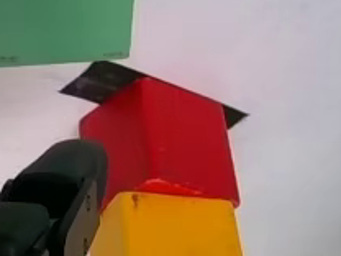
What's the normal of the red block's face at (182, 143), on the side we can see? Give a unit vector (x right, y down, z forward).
[0.65, -0.45, -0.61]
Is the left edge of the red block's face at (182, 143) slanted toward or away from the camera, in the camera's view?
toward the camera
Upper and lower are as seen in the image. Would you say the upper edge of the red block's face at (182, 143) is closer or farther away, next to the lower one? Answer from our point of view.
farther away
